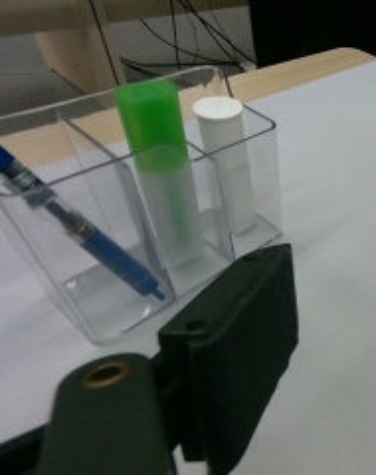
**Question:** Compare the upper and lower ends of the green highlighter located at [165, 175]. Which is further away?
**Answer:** Lower

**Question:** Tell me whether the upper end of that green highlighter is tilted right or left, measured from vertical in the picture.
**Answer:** Left

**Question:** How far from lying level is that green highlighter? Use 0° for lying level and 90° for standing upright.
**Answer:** 86°

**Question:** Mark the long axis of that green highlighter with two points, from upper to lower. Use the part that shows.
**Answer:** [141, 78] and [186, 264]

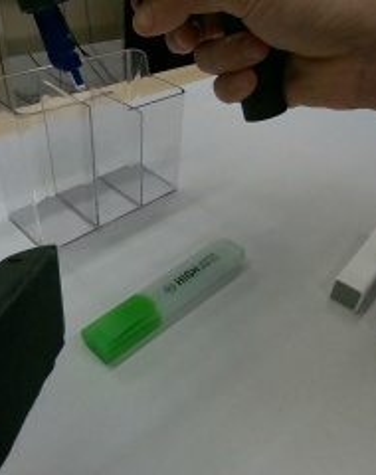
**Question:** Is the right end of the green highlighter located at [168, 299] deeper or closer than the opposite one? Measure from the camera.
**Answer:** Deeper

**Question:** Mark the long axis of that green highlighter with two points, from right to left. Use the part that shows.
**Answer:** [240, 247] and [93, 354]

